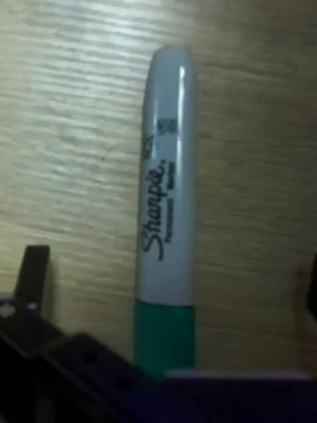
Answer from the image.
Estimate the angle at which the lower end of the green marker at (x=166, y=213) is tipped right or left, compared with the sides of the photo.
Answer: Left by 3°
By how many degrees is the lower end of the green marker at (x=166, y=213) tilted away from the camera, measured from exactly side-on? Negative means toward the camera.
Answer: -2
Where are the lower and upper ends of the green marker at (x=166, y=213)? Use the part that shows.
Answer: (x=159, y=377) and (x=174, y=46)
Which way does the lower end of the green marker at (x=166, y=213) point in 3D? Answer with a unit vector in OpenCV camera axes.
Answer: x=-0.04, y=1.00, z=-0.04
